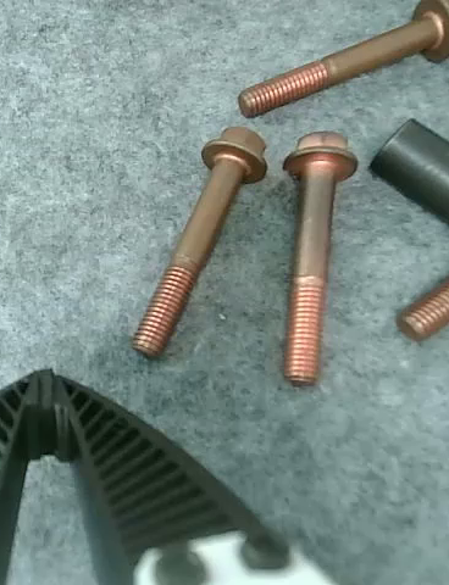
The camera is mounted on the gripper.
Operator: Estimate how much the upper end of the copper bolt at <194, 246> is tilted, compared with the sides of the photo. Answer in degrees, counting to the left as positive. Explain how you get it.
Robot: Ends: upper <249, 130>; lower <143, 354>
Result: -25
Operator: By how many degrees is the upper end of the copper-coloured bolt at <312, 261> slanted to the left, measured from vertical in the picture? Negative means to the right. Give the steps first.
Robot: Ends: upper <325, 132>; lower <299, 385>
Result: -6
